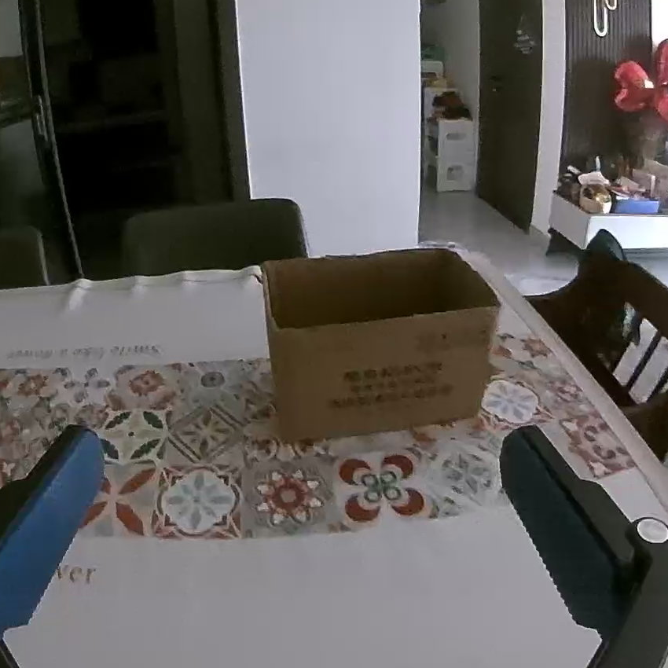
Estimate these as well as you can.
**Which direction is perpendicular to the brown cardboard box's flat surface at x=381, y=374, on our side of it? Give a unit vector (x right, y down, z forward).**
(0.16, 0.56, -0.81)

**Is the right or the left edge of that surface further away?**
right

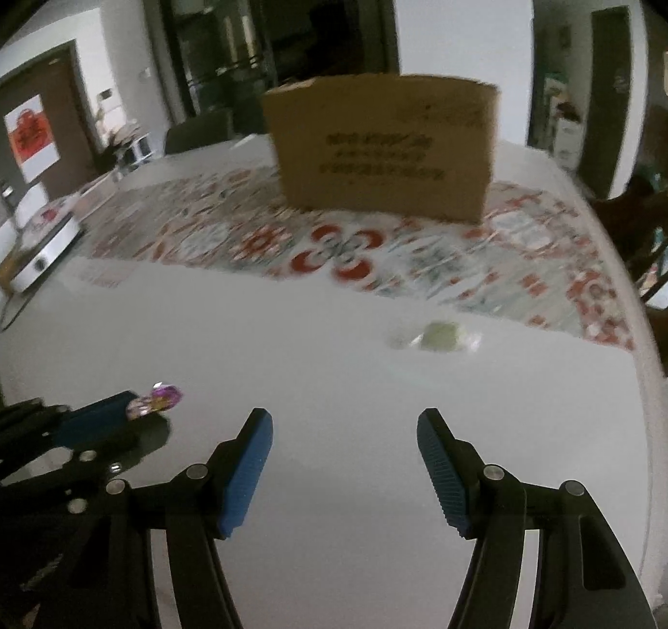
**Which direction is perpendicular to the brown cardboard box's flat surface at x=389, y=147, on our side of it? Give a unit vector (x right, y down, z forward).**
(-0.32, 0.75, -0.58)

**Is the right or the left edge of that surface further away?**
left

